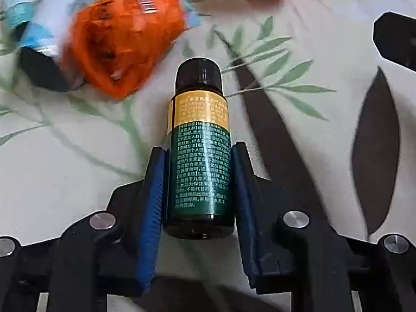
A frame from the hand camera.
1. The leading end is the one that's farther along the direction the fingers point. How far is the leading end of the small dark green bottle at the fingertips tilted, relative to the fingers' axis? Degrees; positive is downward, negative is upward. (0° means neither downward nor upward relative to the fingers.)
-32
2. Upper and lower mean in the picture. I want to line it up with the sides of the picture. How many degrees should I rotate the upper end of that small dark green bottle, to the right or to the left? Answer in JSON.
{"turn": "left", "degrees": 1}
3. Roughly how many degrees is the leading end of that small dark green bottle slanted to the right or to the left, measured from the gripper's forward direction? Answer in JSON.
{"direction": "right", "degrees": 1}
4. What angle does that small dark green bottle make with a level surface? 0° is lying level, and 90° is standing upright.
1 degree
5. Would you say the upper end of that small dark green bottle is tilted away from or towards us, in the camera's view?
away
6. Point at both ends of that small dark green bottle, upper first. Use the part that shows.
[201, 57] and [199, 239]
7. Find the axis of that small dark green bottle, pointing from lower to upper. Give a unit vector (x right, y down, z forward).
[-0.01, -0.88, 0.48]
